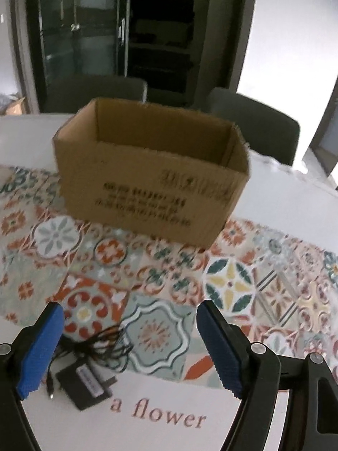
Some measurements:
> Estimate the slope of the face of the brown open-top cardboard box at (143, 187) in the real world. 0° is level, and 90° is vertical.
89°
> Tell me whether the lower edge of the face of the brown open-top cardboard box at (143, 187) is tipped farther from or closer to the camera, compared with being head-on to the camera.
farther from the camera
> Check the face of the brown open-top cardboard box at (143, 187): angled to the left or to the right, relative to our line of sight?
to the left
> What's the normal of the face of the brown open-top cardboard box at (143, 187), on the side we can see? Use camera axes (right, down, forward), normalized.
(-0.17, 0.76, -0.63)
